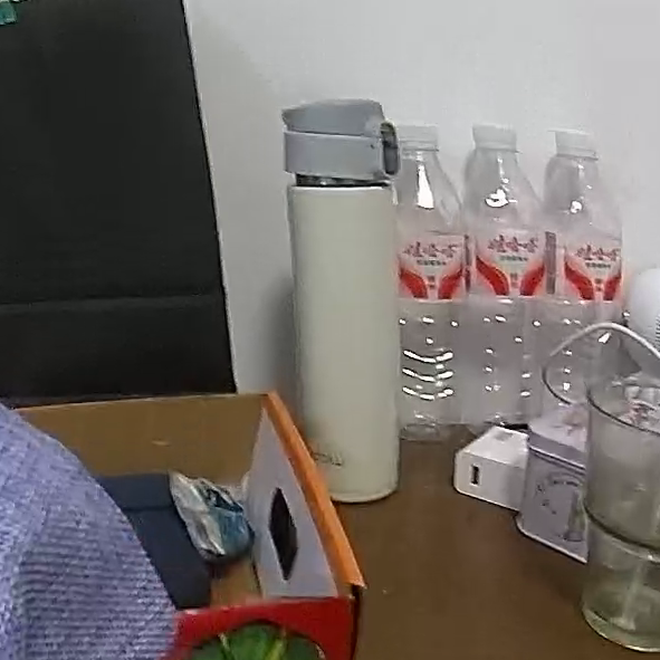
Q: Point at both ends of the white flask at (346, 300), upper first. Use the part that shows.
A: (330, 101) and (347, 502)
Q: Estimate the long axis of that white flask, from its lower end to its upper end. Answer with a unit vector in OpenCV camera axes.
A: [-0.01, -0.97, -0.23]
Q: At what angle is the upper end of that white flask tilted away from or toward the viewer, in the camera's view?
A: 12° toward the viewer
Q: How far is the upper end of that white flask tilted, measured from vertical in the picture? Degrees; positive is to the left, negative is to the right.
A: 2
